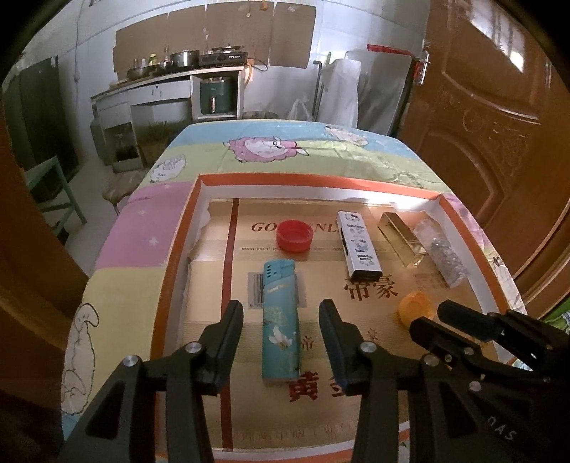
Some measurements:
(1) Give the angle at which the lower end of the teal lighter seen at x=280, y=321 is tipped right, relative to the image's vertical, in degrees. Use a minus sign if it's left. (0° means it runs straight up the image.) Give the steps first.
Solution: Ends: lower x=282, y=382; upper x=277, y=259
Result: 2
